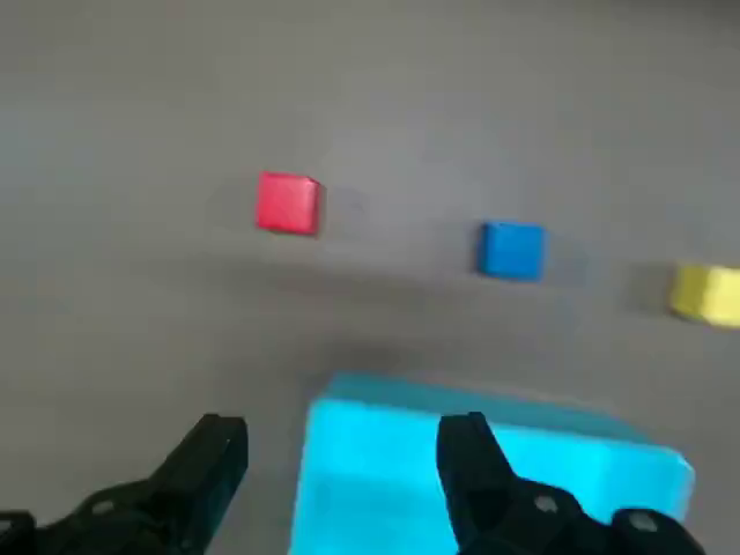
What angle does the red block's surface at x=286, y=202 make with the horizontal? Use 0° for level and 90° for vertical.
0 deg
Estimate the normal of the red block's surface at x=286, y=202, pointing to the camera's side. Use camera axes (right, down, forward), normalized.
(-0.02, 0.11, -0.99)
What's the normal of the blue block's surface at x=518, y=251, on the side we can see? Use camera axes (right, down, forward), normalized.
(-0.05, 0.03, -1.00)
